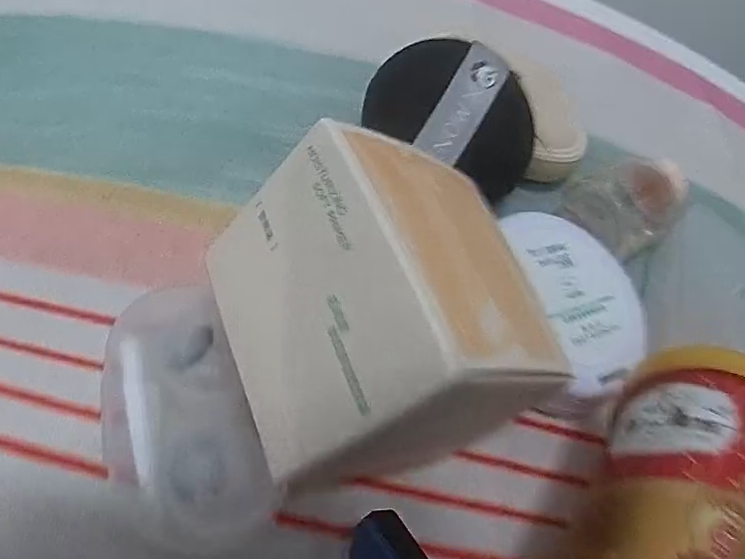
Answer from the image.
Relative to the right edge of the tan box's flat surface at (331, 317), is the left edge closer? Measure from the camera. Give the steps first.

Normal (right, down, forward): [-0.59, -0.15, -0.80]
Result: No

